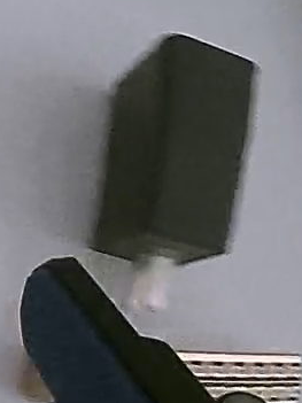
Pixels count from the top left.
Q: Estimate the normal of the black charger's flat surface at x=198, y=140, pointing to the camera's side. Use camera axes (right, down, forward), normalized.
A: x=0.42, y=-0.15, z=-0.89
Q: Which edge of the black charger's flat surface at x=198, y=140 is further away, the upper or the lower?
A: Upper
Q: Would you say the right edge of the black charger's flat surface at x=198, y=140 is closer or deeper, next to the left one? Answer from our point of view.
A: Deeper
